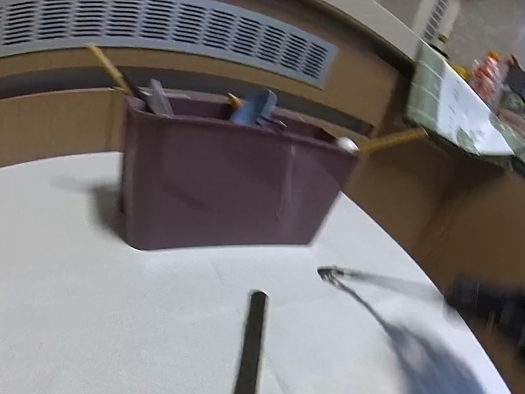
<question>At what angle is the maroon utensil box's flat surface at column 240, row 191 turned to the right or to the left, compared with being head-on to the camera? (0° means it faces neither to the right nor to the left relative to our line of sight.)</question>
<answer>27 deg right</answer>
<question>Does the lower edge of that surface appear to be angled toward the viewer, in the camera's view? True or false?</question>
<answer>false</answer>
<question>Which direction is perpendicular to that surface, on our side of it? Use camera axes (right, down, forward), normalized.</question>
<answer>[0.43, 0.52, -0.74]</answer>
